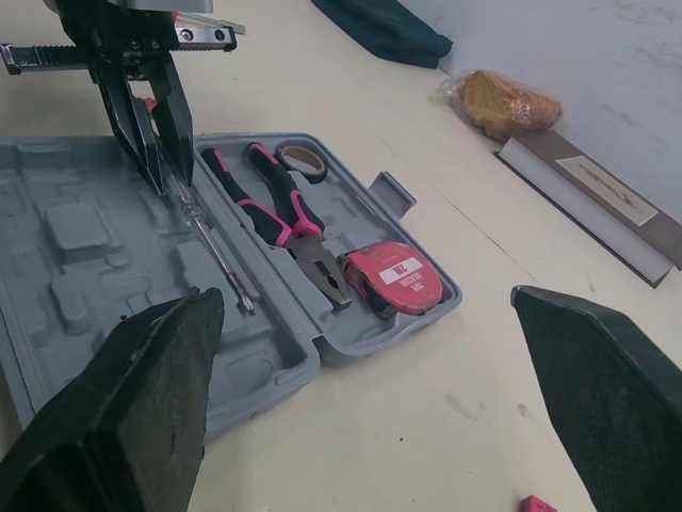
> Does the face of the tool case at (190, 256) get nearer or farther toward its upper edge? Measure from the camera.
farther
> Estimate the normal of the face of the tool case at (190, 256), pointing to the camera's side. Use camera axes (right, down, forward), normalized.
x=0.31, y=-0.71, z=-0.64
